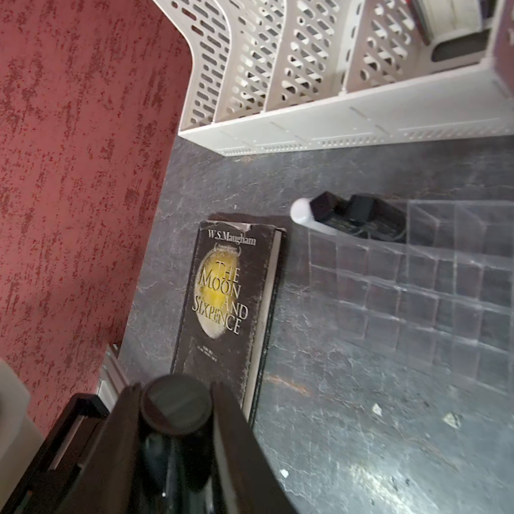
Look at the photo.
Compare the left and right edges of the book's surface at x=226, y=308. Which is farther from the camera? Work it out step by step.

Normal (right, down, forward): (-0.71, -0.15, -0.69)
Result: Left.

